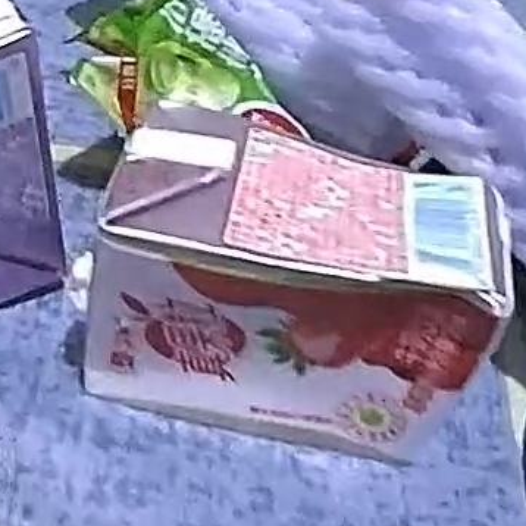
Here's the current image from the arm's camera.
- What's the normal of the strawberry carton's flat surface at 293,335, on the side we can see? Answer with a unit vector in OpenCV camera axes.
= x=-0.10, y=0.70, z=-0.70
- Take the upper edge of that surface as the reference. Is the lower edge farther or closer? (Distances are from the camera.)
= Farther
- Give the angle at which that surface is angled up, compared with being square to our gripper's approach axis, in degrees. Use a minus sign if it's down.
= -24
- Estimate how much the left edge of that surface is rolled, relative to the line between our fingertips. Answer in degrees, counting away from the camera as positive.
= 6
